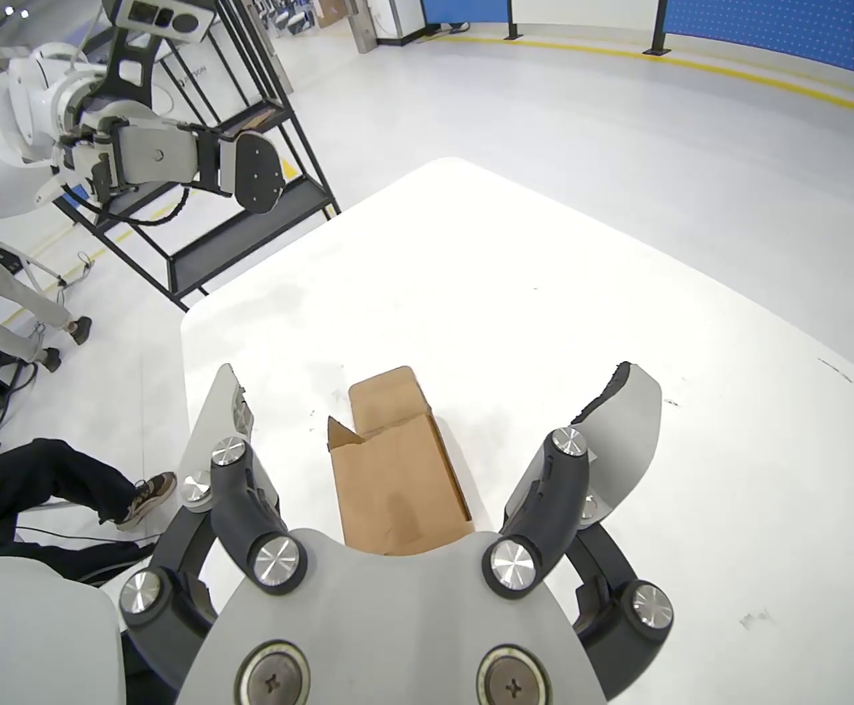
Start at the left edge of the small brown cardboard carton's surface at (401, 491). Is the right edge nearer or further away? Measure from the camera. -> nearer
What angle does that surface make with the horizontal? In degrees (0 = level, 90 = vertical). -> 0 degrees
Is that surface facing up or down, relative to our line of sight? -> up
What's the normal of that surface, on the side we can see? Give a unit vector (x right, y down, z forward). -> [-0.24, -0.54, -0.81]
